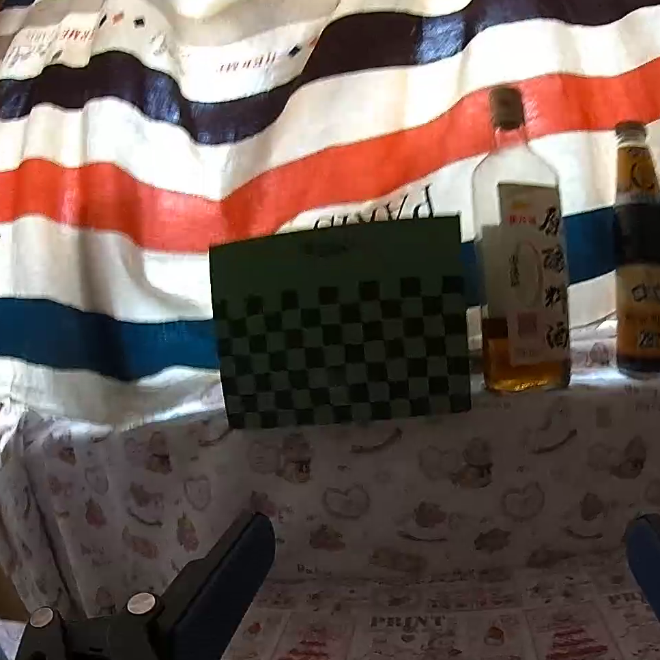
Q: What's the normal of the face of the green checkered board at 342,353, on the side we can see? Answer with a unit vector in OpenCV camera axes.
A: x=-0.19, y=0.09, z=-0.98
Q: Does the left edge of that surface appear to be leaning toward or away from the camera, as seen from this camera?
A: away
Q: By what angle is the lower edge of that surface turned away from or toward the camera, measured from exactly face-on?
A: 9 degrees away
